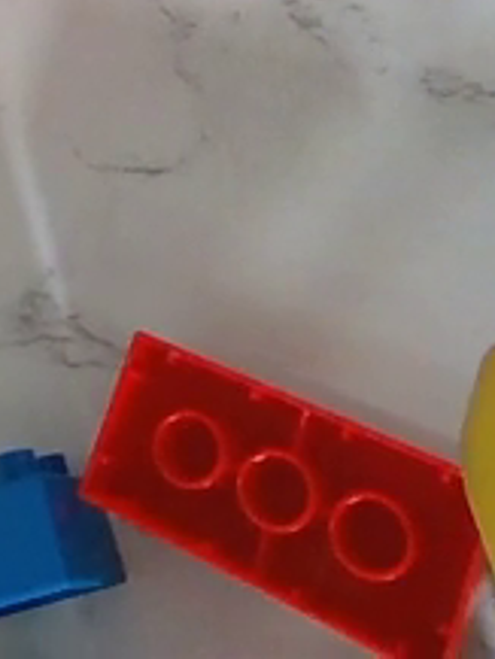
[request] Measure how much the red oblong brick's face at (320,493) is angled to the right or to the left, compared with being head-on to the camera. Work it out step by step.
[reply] Normal (right, down, forward): (-0.25, -0.12, -0.96)
Result: left by 12 deg
